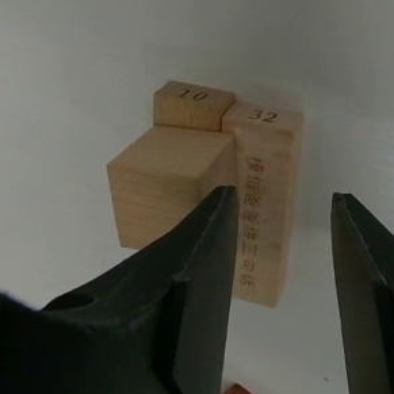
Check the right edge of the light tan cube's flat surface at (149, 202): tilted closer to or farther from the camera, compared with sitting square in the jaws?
closer
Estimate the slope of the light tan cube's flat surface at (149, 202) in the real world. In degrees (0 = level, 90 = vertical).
0°
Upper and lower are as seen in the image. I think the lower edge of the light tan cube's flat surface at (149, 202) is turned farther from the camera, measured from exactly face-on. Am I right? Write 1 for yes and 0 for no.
1
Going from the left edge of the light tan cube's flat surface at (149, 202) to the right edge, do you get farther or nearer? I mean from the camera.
nearer
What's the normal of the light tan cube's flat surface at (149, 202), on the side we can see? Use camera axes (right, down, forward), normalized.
x=-0.39, y=0.50, z=-0.78
